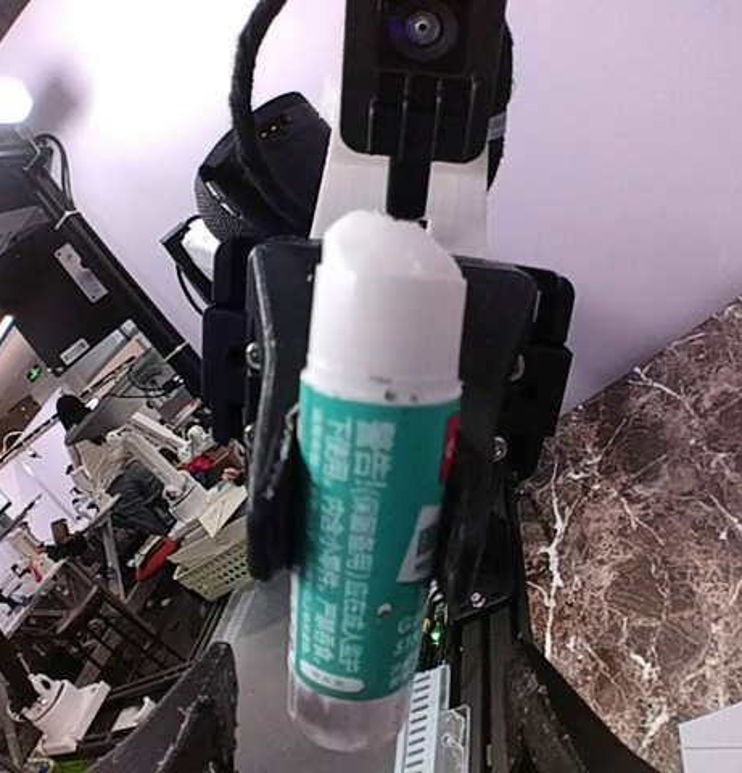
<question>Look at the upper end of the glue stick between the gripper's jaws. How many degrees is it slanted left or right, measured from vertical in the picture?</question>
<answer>Right by 6 deg.</answer>
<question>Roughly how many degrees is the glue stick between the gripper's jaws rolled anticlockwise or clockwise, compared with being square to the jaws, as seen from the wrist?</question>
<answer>Clockwise by 6 deg.</answer>
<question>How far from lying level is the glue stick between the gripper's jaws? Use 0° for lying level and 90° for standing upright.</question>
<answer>46 deg.</answer>
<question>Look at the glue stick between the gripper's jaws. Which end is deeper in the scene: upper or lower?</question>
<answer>Lower.</answer>
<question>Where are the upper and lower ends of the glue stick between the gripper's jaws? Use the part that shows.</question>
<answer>column 397, row 214 and column 339, row 750</answer>
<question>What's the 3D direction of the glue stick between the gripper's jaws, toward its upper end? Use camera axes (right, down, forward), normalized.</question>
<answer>[0.10, -0.97, -0.24]</answer>
